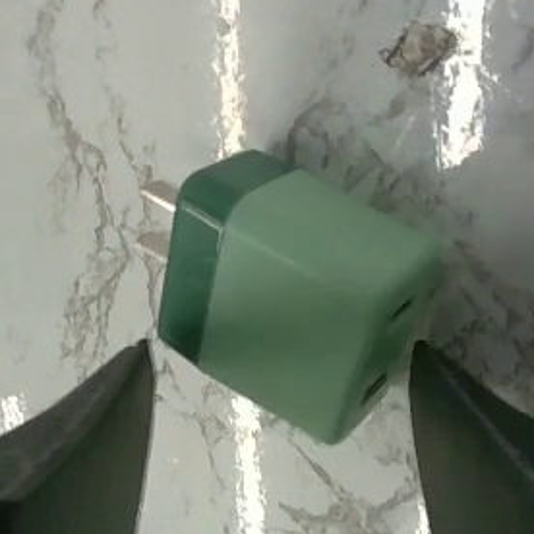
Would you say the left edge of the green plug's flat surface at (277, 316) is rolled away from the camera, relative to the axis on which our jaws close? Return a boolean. true
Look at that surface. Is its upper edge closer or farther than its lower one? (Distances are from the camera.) closer
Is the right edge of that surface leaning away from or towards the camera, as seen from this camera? towards
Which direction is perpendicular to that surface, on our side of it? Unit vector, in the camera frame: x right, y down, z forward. x=-0.52, y=0.36, z=-0.78
